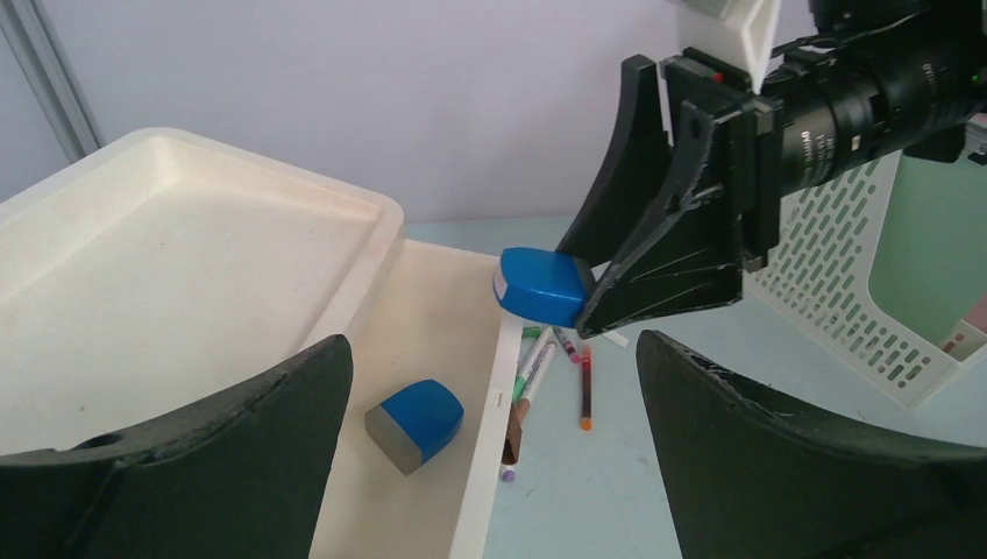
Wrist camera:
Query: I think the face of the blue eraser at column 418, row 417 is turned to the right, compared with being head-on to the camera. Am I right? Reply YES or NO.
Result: YES
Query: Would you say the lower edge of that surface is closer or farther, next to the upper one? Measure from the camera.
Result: closer
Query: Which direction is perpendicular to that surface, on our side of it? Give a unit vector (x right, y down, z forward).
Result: (0.27, -0.75, -0.61)
